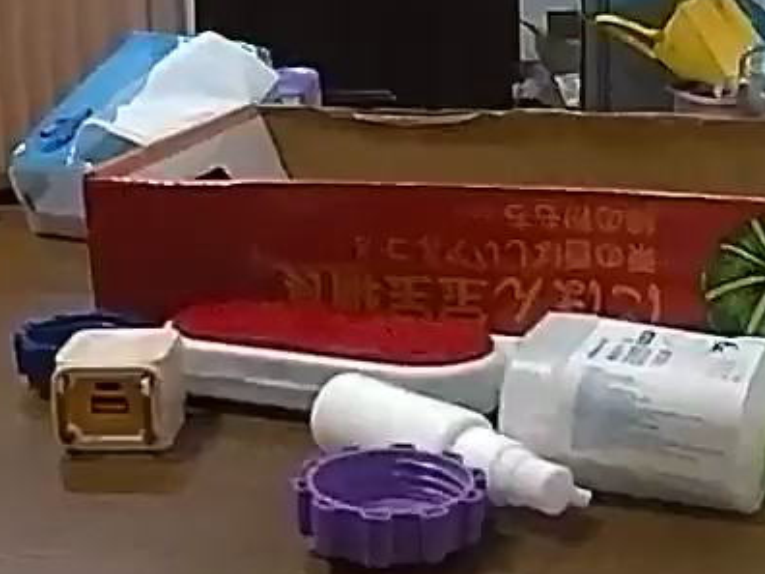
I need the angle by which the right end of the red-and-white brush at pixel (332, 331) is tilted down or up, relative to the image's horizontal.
down by 6°

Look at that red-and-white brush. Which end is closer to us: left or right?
the right end

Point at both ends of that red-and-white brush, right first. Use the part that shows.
(491, 348) and (173, 315)

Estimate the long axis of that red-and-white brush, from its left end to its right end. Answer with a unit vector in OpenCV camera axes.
(0.92, 0.08, -0.39)

